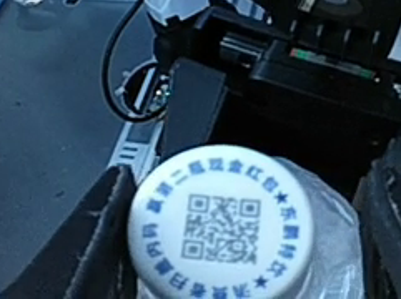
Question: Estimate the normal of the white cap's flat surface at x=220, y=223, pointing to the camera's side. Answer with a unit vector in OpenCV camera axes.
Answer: [-0.14, -0.26, -0.95]

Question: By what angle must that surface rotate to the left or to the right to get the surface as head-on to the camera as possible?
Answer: Turn it 7 deg right

